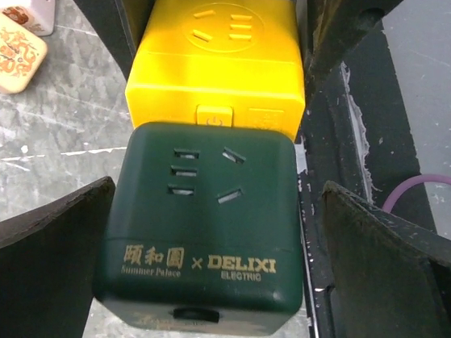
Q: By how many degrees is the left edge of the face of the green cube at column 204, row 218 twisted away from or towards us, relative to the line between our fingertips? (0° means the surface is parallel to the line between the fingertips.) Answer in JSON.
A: {"direction": "towards", "degrees": 2}
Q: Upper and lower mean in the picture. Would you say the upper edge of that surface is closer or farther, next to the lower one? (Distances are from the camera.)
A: farther
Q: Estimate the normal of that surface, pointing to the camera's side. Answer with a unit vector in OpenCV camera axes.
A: (0.03, -0.50, -0.87)
